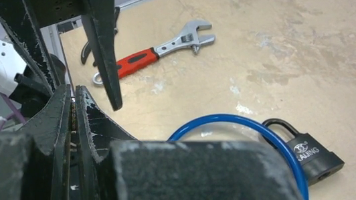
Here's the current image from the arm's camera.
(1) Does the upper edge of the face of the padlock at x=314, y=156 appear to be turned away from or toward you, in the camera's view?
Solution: away
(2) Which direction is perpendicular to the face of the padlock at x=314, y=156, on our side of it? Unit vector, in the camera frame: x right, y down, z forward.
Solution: x=-0.06, y=-0.56, z=-0.82
